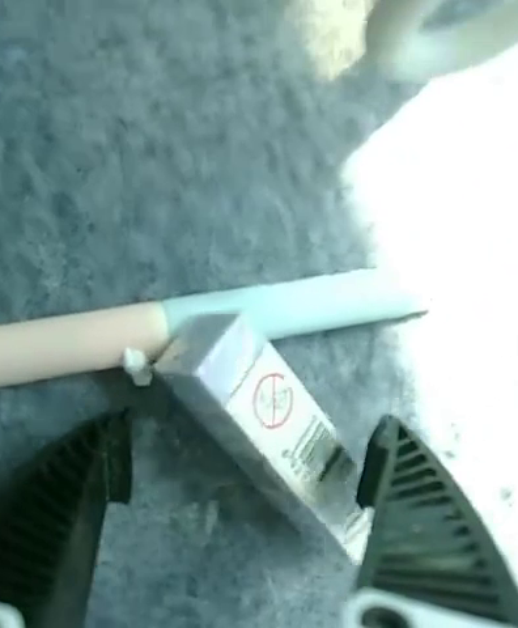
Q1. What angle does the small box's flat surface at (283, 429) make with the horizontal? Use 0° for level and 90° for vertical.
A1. 20 degrees.

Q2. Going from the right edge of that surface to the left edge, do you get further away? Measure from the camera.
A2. No.

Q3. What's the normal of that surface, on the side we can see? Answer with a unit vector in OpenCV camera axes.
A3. [0.63, -0.05, -0.77]

